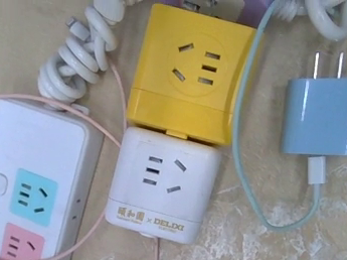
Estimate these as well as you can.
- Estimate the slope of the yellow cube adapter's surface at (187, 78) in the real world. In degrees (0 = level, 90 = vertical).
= 6°
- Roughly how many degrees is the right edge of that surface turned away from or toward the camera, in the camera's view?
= 5° toward
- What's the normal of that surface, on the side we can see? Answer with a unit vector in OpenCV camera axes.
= [-0.12, -0.01, -0.99]
